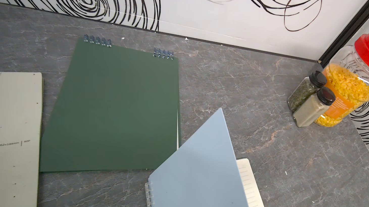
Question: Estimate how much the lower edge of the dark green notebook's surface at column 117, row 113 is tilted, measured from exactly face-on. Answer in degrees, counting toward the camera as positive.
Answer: 35

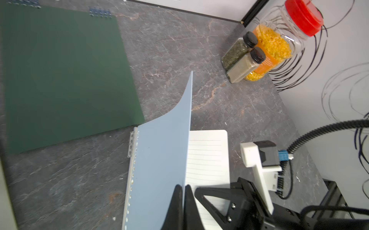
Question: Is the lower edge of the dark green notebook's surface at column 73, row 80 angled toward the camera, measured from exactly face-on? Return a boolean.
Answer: True

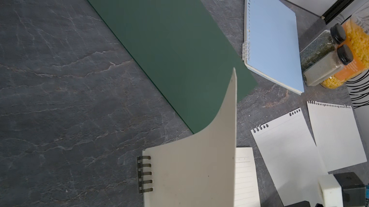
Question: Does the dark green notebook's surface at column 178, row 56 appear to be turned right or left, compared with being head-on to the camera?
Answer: Right.

